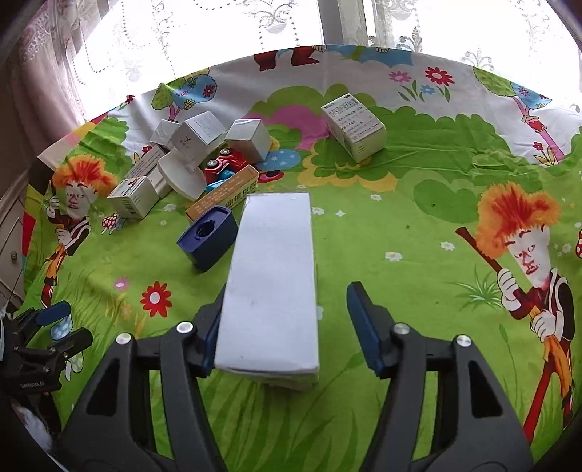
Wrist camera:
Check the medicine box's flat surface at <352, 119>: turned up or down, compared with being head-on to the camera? Up.
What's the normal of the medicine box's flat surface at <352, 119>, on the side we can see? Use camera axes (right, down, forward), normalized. [-0.34, -0.21, -0.92]
